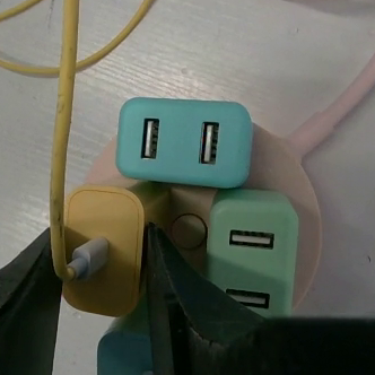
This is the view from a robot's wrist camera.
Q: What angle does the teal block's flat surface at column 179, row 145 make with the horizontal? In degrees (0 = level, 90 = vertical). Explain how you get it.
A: Normal (right, down, forward): x=-0.13, y=0.07, z=-0.99
Up: x=-0.15, y=0.08, z=-0.98
Result: 1°.
